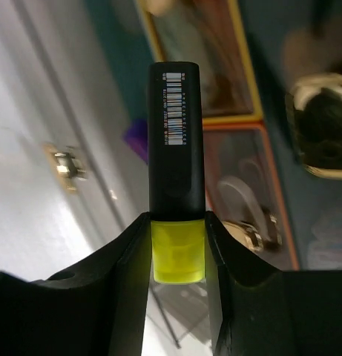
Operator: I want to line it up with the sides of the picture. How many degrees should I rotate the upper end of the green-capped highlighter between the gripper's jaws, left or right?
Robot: turn it 1° right
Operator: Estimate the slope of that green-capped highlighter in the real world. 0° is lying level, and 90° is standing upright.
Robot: 12°
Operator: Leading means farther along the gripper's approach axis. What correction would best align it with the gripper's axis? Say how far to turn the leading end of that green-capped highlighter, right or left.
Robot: turn it 1° right
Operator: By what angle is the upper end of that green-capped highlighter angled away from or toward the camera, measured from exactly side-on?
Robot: 7° away
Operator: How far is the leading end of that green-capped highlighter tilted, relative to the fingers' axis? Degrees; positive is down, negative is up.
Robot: -35
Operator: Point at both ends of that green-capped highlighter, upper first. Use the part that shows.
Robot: [173, 62] and [178, 283]
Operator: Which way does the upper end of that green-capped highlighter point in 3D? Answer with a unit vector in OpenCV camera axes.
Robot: [-0.02, -1.00, 0.10]
